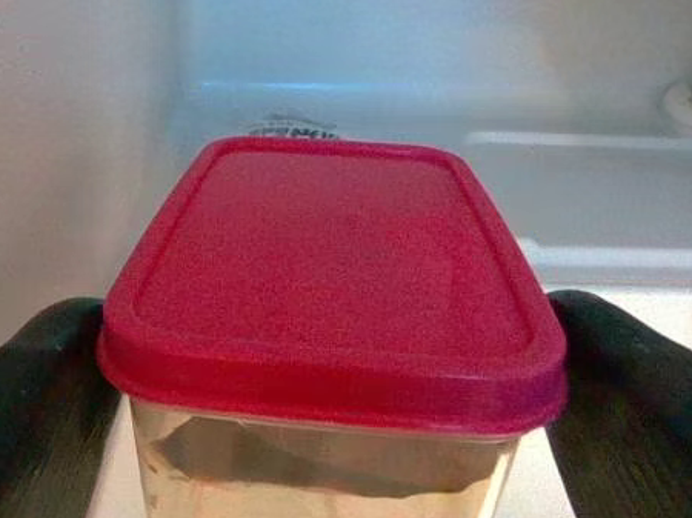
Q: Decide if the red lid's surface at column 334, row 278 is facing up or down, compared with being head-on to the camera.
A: up
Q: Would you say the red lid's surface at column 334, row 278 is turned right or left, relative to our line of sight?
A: right
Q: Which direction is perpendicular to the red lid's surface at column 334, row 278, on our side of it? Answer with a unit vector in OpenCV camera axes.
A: (0.09, -0.87, -0.49)
